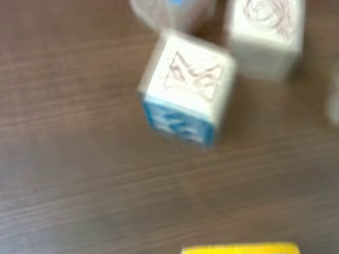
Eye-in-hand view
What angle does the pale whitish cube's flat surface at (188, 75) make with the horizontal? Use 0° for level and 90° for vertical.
3 degrees

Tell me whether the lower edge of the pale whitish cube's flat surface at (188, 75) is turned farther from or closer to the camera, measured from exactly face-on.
closer

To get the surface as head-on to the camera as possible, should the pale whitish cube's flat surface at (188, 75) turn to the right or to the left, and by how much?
turn it 4 degrees left

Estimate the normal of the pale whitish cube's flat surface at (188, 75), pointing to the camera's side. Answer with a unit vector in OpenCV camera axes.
(-0.01, -0.35, -0.94)

